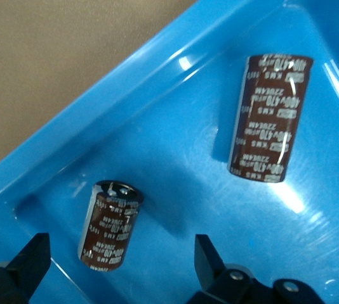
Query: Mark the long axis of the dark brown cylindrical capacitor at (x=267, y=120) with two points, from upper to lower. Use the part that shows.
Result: (x=282, y=54) and (x=253, y=179)
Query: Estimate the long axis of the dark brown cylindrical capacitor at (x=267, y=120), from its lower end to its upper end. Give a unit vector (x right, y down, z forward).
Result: (0.13, -0.96, -0.23)
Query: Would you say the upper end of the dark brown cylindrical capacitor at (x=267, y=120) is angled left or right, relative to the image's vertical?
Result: Right.
